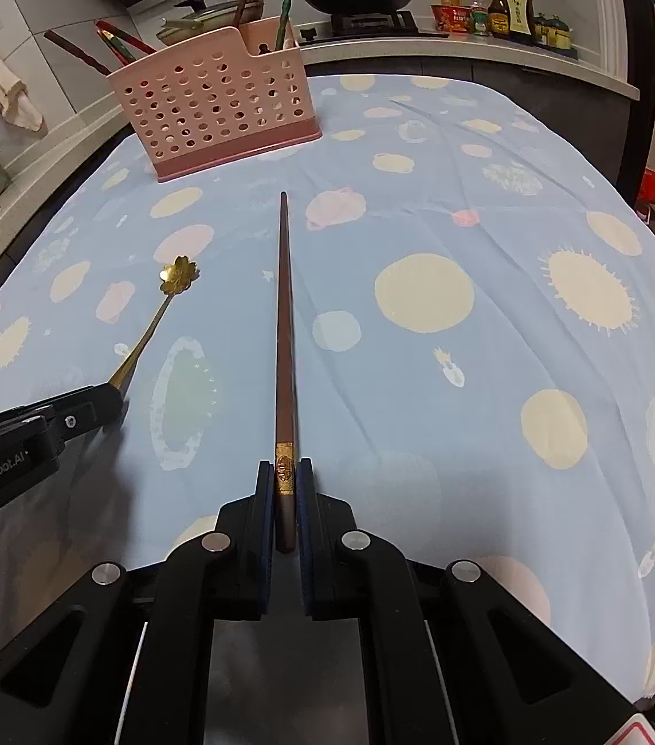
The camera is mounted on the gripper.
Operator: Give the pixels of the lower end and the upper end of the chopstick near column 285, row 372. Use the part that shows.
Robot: column 286, row 552 and column 283, row 192
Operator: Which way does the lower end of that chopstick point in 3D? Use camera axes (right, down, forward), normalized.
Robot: (0.08, 0.80, -0.60)
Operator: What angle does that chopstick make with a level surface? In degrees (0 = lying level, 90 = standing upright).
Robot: 4 degrees
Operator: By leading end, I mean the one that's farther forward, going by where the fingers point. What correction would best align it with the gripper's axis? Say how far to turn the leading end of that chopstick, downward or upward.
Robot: turn it 40 degrees downward
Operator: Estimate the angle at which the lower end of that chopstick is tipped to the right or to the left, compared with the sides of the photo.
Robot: 0 degrees
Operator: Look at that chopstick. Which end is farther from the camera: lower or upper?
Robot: the upper end
